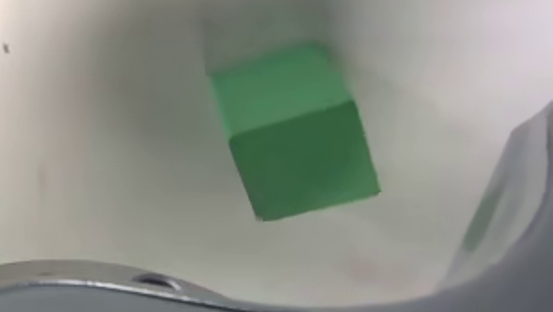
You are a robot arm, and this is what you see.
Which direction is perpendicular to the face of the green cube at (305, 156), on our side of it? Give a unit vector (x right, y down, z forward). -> x=0.23, y=0.52, z=-0.82
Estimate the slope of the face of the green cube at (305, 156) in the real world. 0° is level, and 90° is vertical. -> 6°.
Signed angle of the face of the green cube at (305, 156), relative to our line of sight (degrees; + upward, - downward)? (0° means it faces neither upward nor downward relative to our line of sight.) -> -33
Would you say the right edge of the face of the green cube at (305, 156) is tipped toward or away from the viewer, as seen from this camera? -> Away.
